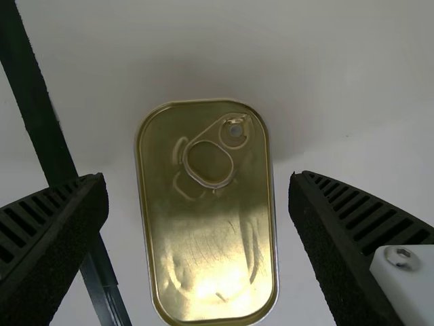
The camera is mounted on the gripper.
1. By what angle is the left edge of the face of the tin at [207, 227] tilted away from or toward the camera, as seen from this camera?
4° away.
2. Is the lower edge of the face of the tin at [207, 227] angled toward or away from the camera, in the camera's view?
Away.
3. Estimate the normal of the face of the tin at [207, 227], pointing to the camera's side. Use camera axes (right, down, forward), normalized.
[-0.03, 0.13, -0.99]
